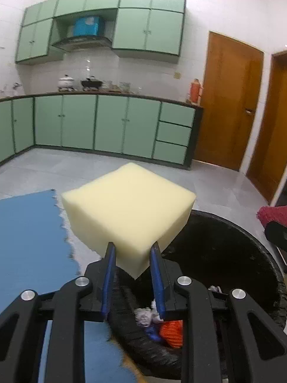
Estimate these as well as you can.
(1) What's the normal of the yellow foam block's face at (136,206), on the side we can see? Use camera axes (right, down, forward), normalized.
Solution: x=0.17, y=-0.79, z=-0.59
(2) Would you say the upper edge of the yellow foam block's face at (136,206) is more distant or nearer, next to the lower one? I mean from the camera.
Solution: more distant
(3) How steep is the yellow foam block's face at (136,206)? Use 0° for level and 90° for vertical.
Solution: 6°
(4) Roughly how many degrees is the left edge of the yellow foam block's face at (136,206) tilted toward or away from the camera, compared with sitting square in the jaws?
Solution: toward by 7°
